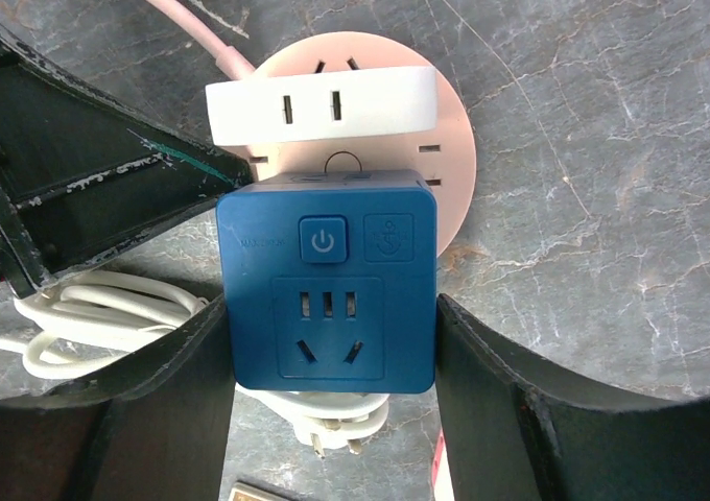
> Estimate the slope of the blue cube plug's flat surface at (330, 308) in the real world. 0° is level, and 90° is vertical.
4 deg.
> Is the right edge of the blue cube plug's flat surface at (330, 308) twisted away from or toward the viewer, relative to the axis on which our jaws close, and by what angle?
Toward the viewer by 4 deg.
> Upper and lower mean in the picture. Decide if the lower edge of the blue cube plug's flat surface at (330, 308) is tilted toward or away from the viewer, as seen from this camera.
Away from the viewer.
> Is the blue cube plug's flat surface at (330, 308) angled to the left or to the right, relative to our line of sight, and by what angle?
To the left by 6 deg.
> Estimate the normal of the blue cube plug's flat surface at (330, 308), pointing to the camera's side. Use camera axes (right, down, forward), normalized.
[-0.04, 0.24, -0.97]
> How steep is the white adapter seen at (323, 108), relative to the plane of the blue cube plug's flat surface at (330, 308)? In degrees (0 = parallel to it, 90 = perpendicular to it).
4 deg.
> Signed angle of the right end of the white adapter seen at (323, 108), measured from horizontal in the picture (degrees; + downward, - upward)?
-6
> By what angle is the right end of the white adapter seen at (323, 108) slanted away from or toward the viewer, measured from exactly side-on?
Toward the viewer by 2 deg.
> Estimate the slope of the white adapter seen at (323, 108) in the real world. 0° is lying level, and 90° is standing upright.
8 deg.
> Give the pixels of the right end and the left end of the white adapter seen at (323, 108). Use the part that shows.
(436, 97) and (209, 120)
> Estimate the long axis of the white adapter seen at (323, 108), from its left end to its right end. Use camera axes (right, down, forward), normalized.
[1.00, -0.09, 0.01]
